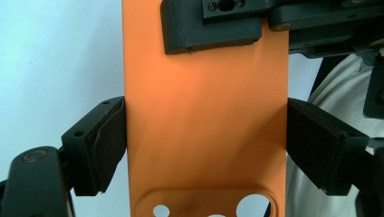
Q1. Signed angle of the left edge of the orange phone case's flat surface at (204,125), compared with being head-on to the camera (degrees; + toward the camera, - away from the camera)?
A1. 5

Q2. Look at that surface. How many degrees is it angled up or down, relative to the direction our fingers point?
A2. Up by 14 degrees.

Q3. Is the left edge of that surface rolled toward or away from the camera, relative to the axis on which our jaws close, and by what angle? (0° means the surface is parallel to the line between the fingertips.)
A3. Toward the camera by 1 degree.

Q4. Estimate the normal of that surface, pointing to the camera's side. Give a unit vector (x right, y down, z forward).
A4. x=0.02, y=0.06, z=-1.00

